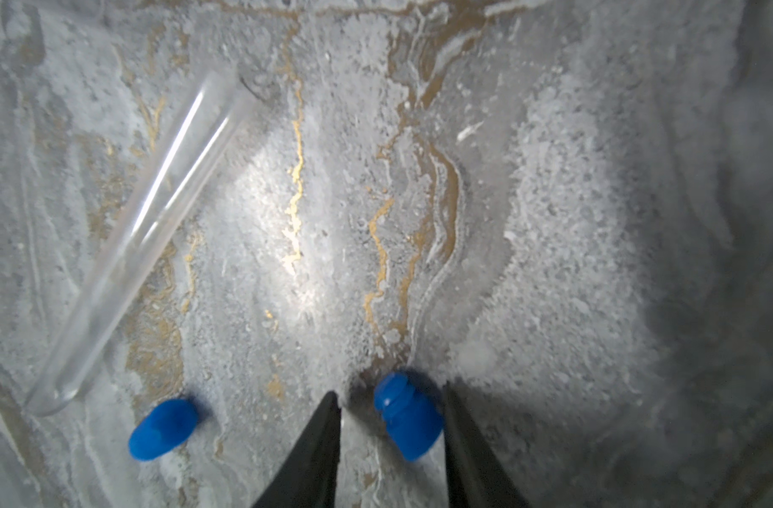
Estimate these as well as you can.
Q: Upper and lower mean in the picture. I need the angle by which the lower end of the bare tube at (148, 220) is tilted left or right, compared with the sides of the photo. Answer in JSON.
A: {"direction": "left", "degrees": 29}
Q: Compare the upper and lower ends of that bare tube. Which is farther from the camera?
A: lower
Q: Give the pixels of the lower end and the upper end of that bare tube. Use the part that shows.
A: (38, 415) and (231, 72)
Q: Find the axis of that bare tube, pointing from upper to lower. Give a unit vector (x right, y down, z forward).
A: [-0.64, 0.73, 0.25]
